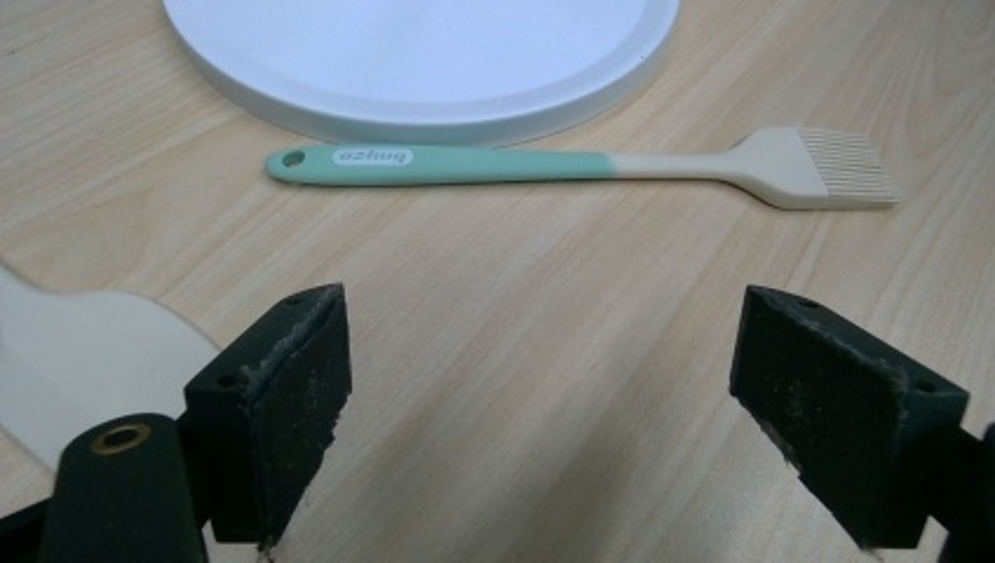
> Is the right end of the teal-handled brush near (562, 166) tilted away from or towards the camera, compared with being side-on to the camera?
away
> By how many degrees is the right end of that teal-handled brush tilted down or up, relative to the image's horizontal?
0°
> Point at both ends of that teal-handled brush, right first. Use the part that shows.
(903, 167) and (266, 166)
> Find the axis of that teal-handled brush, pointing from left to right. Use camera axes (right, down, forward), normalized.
[1.00, -0.02, 0.08]
